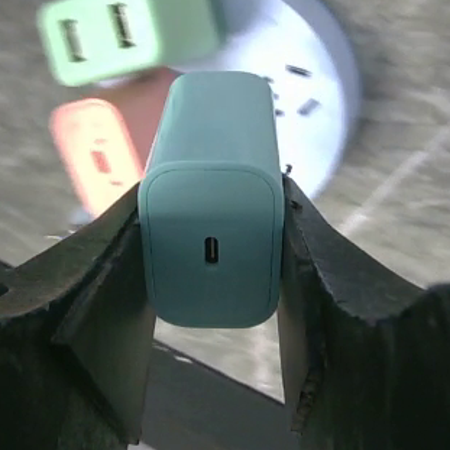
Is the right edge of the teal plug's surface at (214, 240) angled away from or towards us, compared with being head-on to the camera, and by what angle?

towards by 2°

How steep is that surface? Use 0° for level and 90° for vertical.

24°

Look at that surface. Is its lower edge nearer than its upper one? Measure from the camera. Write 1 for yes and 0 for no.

0

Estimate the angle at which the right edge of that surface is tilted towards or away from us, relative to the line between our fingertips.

away by 1°

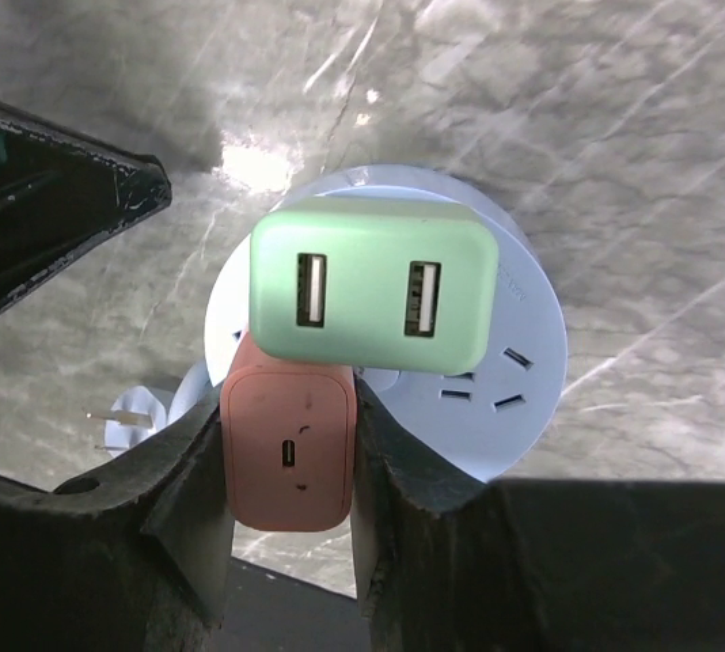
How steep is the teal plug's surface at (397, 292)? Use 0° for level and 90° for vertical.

13°

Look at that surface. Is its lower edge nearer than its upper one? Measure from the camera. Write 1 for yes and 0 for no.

0

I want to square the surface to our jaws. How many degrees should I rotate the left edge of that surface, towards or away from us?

turn it towards us by 5°

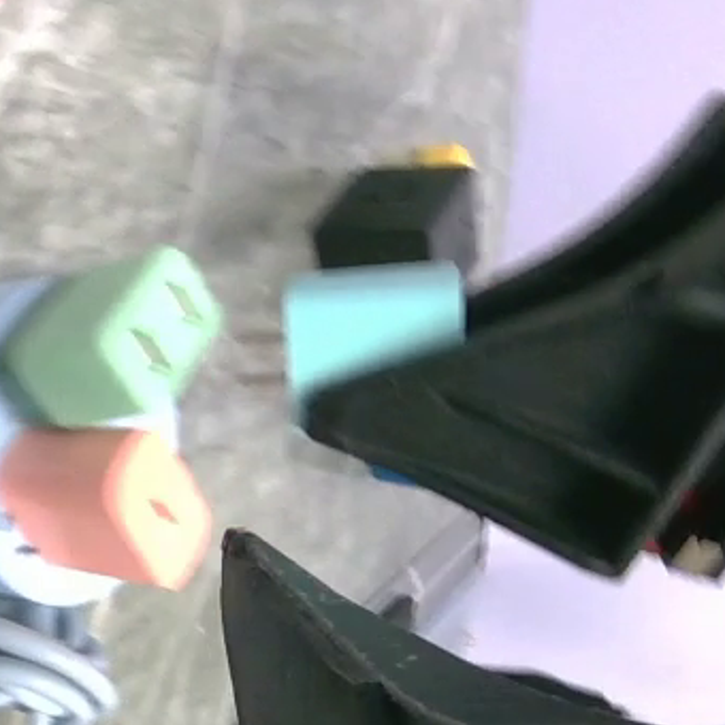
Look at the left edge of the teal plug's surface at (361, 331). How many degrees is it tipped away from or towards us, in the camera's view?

away by 1°

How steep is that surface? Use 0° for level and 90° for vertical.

68°

